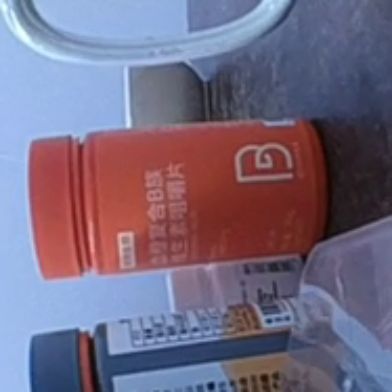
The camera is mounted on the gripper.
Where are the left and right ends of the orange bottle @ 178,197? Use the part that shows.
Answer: 30,213 and 326,185
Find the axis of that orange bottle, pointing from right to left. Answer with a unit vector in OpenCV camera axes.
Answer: [-0.99, 0.08, -0.10]
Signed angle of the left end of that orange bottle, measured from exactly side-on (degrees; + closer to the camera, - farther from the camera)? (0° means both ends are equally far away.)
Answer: 4
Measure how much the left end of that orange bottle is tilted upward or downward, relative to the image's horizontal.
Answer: Downward by 5°.
